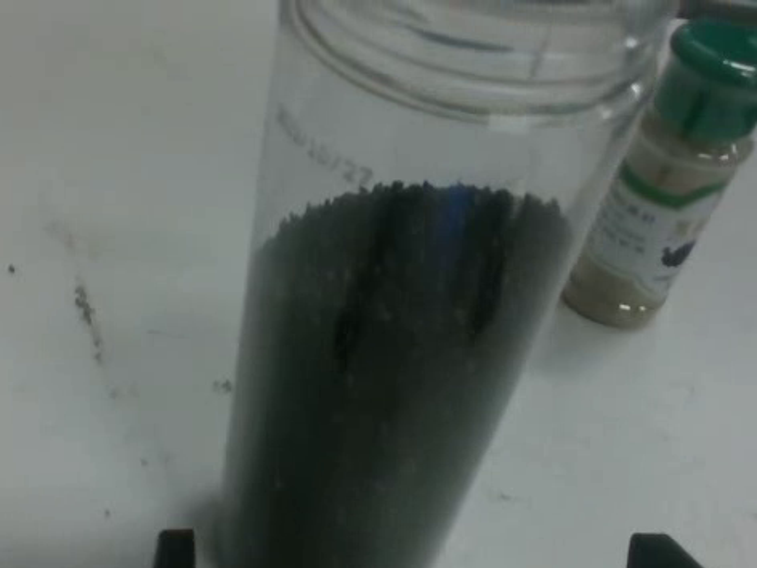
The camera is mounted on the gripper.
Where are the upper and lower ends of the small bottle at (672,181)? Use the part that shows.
(741,25) and (607,324)

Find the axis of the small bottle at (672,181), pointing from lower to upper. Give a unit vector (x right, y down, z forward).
x=0.17, y=-0.78, z=-0.60

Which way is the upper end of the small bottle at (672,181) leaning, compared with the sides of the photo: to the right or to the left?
right

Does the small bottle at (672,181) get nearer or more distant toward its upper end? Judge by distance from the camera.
nearer

